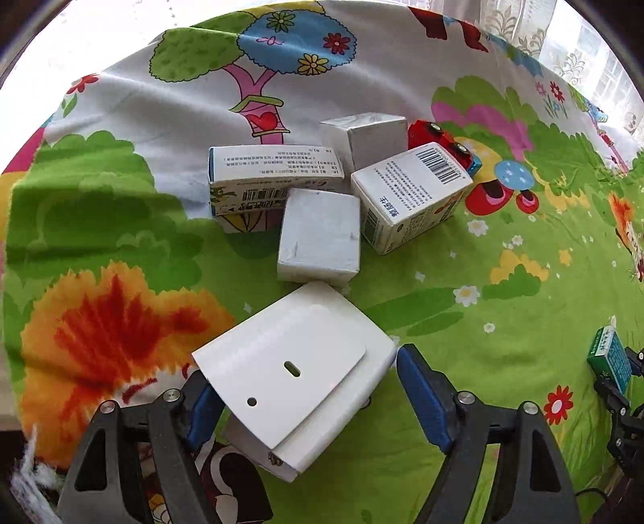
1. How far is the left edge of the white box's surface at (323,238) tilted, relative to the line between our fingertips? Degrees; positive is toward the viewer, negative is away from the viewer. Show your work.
Normal (right, down, forward): [0.04, -0.28, -0.96]
Line between the fingertips: [1.00, 0.01, 0.03]
Result: 1
